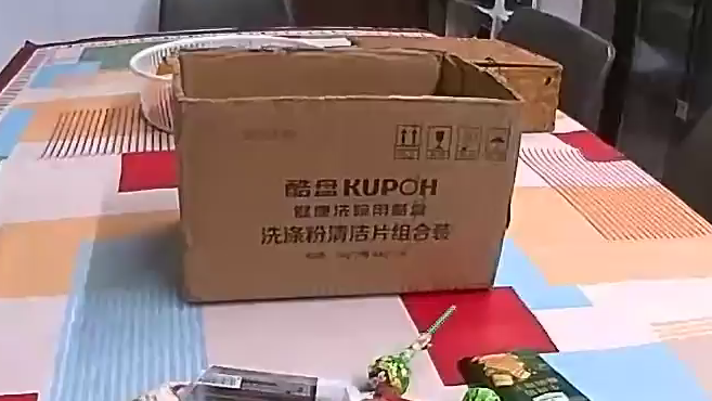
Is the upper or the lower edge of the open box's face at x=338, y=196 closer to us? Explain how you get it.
Normal (right, down, forward): x=0.21, y=0.44, z=-0.87
Result: Upper.
